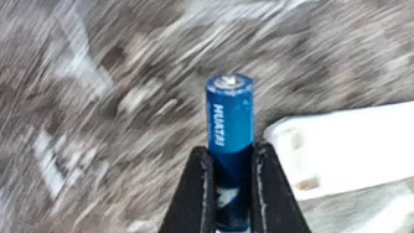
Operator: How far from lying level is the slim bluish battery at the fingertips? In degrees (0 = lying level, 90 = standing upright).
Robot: 27°.
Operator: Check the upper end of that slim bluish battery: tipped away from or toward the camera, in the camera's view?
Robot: Toward the camera.
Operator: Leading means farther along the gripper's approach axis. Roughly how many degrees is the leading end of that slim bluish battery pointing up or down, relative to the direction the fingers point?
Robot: 60° up.
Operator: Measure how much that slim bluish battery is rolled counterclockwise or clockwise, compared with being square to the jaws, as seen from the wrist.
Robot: 1° clockwise.
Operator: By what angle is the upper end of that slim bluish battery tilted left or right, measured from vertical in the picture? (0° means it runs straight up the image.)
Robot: 0°.
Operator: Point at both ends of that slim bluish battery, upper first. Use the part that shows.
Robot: (232, 75) and (231, 232)
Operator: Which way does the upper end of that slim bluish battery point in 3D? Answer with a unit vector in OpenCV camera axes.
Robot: (-0.01, -0.95, -0.30)
